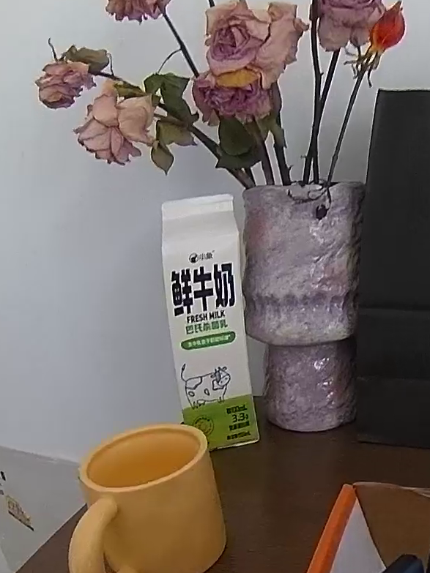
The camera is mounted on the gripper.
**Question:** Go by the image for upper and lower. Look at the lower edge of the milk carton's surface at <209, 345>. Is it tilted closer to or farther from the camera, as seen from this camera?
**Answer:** Farther

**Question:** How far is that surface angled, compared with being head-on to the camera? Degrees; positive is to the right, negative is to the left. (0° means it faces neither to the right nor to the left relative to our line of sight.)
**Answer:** 4

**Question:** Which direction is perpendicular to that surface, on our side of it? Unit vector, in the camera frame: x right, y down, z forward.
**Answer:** [0.08, 0.12, -0.99]

